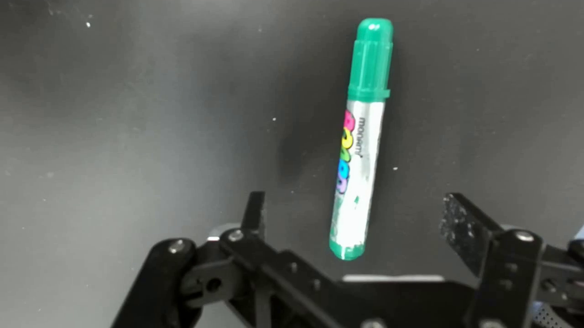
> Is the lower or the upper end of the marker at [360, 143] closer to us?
Upper.
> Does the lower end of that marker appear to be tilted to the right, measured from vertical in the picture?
Nope.
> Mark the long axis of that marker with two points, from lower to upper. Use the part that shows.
[343, 260] and [379, 18]
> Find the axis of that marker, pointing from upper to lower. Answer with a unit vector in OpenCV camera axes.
x=-0.07, y=0.93, z=0.37
